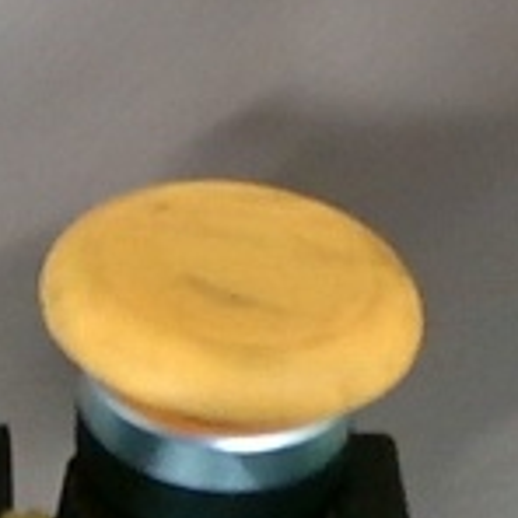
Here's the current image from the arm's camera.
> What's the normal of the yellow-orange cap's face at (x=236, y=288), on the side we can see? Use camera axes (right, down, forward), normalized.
x=0.08, y=-0.75, z=-0.66
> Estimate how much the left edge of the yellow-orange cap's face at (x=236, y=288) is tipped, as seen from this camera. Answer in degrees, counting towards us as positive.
6
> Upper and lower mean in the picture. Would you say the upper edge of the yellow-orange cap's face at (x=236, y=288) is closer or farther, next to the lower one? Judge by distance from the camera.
Farther.
